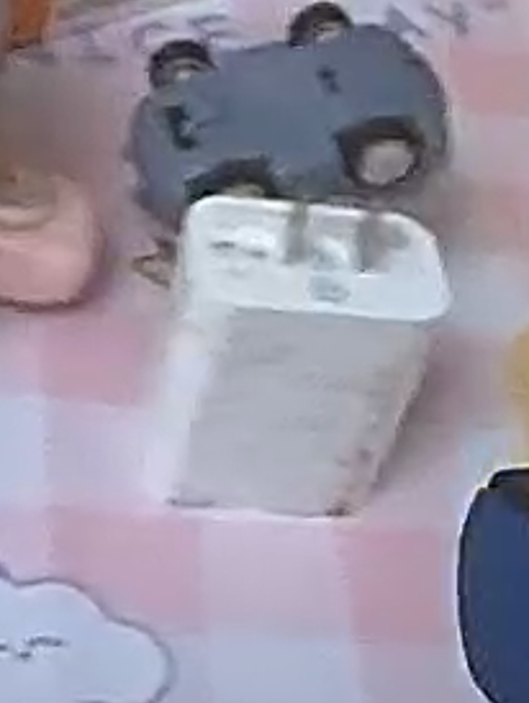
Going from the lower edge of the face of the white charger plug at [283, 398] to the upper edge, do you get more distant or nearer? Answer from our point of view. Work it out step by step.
Normal (right, down, forward): [0.07, 0.68, -0.73]
Result: nearer

